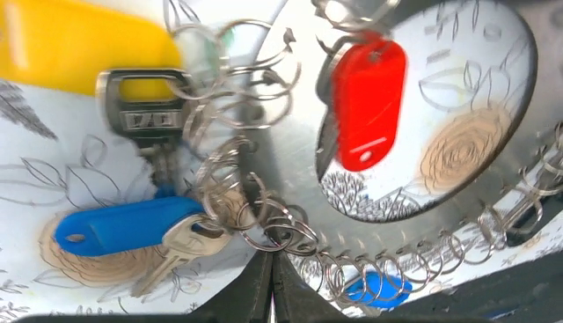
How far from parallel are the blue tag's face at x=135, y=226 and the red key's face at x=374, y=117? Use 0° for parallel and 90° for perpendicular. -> 8°
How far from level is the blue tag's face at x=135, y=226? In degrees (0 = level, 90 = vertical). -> 5°
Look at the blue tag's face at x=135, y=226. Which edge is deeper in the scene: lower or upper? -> Lower
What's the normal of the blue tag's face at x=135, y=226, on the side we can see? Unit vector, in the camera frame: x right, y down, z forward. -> x=0.33, y=0.45, z=-0.83
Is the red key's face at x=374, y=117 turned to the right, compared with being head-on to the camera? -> Yes
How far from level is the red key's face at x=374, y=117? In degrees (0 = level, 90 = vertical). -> 5°
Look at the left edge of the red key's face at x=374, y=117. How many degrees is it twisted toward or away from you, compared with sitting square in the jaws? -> 18° toward
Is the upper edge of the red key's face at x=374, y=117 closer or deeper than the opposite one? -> Closer
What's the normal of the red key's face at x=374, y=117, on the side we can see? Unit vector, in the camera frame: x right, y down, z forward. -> x=0.31, y=0.57, z=-0.76
